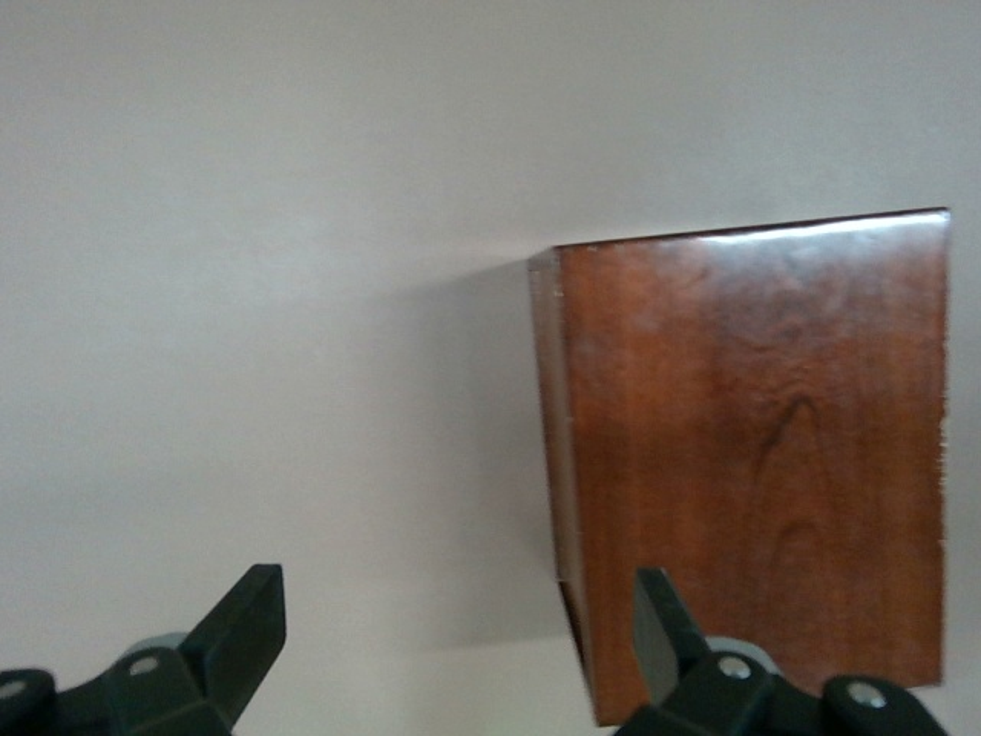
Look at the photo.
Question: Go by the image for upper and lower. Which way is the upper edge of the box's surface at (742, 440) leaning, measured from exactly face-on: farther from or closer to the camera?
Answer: Closer to the camera.

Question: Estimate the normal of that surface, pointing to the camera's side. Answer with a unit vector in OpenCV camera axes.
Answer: x=0.02, y=0.14, z=-0.99

